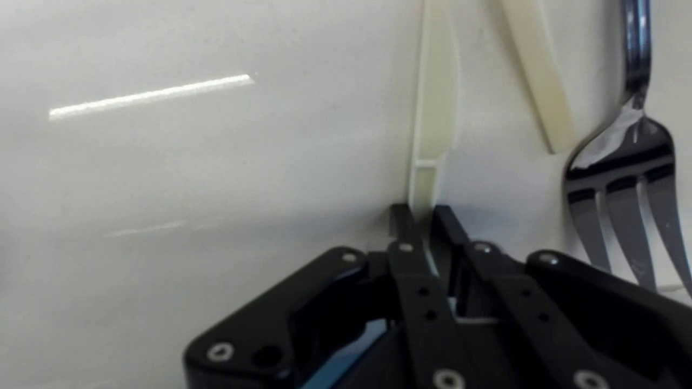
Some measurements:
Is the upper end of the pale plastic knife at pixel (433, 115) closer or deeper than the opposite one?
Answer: Closer.
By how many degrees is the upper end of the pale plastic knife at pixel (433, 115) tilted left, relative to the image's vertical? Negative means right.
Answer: -7
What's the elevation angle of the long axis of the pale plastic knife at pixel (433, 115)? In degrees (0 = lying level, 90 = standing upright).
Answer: 2°.
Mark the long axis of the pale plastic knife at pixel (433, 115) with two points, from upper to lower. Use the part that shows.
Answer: (447, 0) and (421, 217)
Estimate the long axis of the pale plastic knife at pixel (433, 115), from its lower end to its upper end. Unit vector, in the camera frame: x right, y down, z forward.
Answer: [0.03, -0.91, -0.40]
